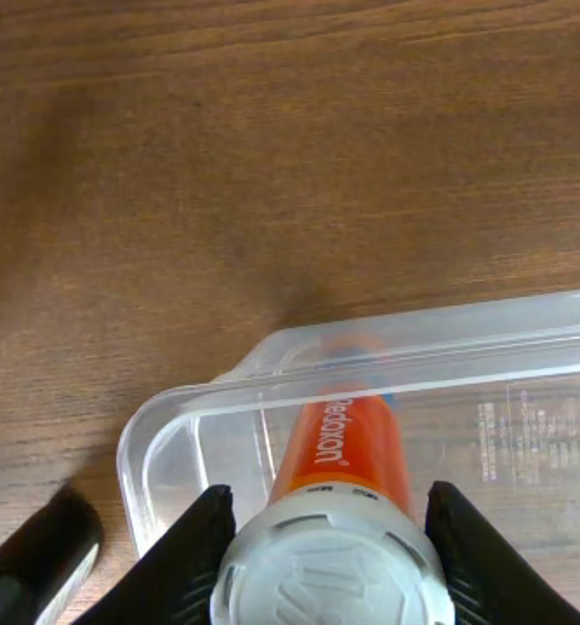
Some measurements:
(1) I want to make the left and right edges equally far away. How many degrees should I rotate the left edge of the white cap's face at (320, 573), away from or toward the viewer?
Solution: turn it 5 deg toward the viewer
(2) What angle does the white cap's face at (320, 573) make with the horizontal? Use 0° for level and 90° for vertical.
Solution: 15 deg
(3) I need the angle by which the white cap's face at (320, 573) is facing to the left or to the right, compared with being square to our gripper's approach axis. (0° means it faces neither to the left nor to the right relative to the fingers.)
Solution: 3 deg left
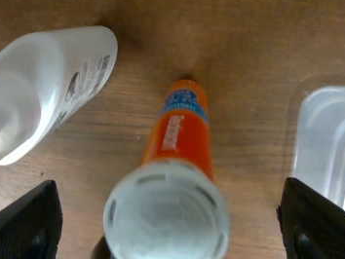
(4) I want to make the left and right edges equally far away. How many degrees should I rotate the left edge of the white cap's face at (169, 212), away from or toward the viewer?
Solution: turn it 7 deg toward the viewer
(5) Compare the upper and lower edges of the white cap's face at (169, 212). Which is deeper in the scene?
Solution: lower
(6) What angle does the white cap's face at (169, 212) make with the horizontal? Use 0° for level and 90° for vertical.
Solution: 5 deg
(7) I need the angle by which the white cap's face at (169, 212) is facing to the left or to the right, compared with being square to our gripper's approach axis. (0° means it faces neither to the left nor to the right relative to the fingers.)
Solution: 6 deg left
